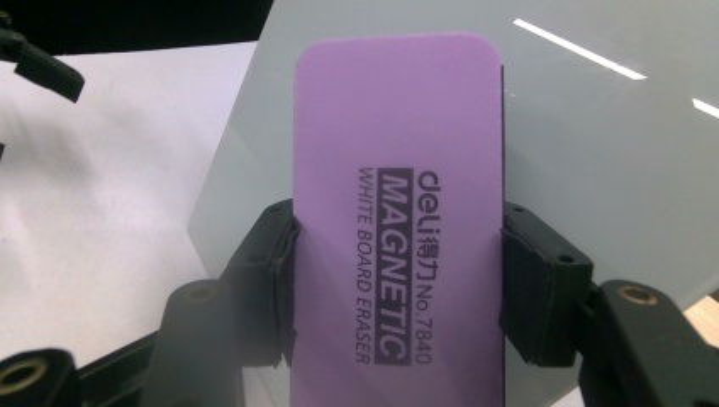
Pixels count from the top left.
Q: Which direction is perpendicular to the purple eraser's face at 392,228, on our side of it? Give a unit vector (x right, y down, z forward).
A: [-0.14, -0.02, -0.99]
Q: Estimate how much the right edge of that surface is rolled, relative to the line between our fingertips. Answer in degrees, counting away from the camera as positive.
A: -8
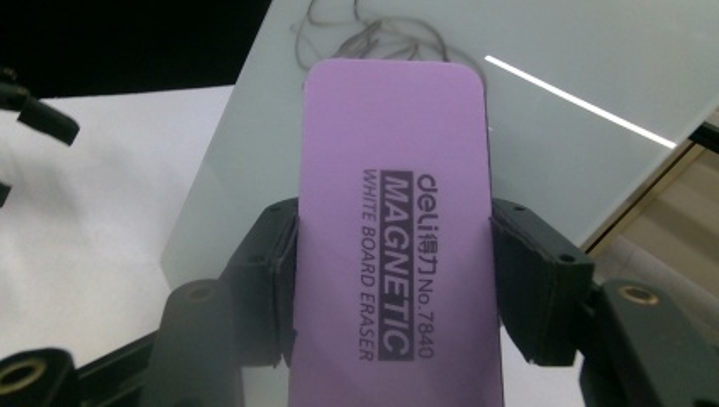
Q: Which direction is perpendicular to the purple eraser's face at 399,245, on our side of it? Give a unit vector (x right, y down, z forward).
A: [-0.03, -0.16, -0.99]
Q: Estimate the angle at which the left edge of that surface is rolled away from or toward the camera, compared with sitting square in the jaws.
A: away from the camera by 2 degrees
